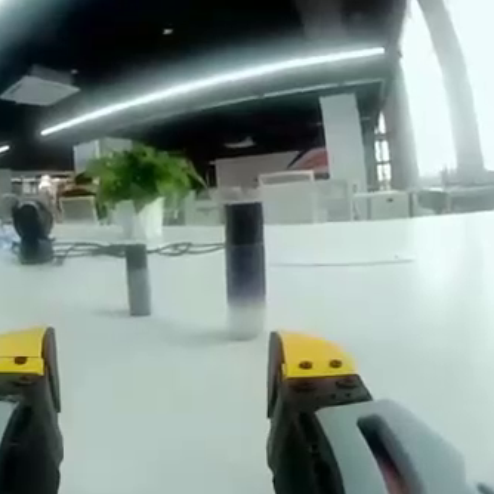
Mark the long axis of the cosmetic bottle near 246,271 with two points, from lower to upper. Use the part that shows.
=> 247,339 and 243,202
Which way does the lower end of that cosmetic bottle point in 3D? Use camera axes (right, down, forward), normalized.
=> [0.05, 0.98, 0.20]
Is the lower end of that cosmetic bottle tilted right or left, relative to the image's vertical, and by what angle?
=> right by 2°
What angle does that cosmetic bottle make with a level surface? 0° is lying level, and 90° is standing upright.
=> 88°
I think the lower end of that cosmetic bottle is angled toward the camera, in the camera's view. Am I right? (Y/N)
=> N
